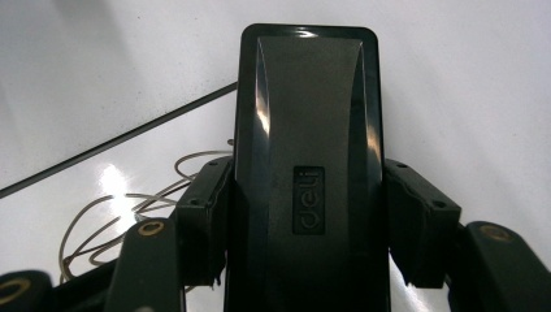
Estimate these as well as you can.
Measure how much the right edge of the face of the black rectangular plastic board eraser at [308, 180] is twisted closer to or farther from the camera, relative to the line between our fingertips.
0°
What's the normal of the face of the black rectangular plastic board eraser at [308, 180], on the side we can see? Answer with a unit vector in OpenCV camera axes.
(0.01, -0.16, -0.99)
